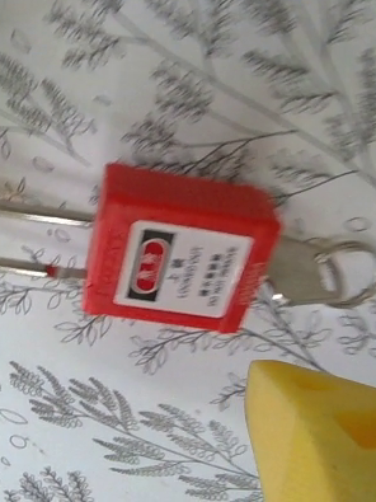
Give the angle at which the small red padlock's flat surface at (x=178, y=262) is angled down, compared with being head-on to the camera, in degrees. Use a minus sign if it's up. 32
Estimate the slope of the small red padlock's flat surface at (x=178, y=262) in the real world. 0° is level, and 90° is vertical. 12°
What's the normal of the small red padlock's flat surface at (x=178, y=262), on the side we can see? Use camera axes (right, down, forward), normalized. [0.12, 0.51, -0.85]
